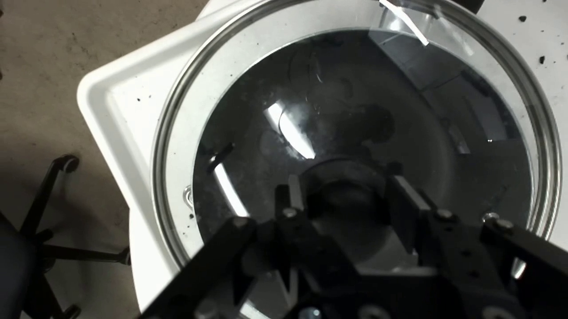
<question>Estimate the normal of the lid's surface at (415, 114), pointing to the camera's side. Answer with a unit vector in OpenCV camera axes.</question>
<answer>x=-0.07, y=0.01, z=-1.00</answer>
